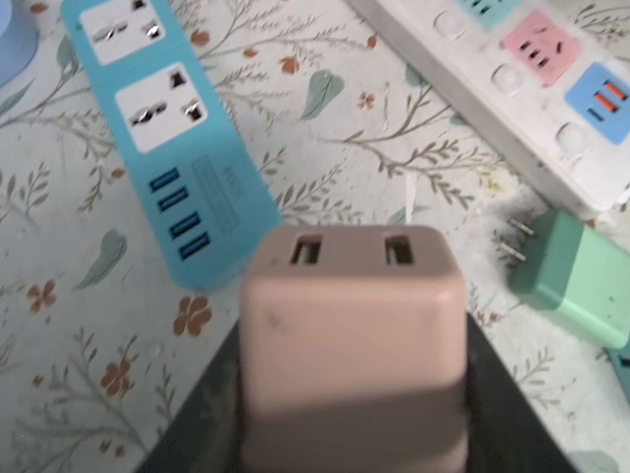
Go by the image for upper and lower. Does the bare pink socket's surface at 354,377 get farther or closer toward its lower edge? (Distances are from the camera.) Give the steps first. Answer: Normal (right, down, forward): x=-0.10, y=0.37, z=-0.93
Result: Farther.
